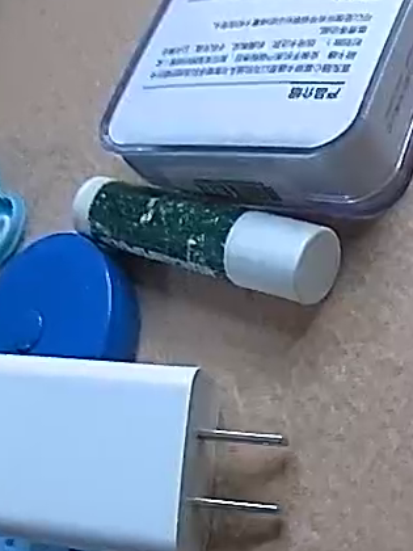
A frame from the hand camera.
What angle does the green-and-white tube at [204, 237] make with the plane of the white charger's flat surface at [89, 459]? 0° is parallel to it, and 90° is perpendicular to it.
21 degrees
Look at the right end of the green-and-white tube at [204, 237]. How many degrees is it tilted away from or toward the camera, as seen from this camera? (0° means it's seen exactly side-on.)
43 degrees toward
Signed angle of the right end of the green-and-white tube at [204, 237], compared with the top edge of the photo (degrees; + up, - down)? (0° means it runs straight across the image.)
-14
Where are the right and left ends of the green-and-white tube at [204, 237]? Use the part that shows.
[337, 271] and [72, 205]
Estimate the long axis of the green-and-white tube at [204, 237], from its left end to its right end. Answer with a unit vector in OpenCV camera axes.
[0.73, 0.21, -0.65]
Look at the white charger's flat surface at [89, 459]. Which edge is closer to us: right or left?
right
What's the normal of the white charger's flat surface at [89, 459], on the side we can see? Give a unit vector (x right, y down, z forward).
[-0.24, -0.31, -0.92]
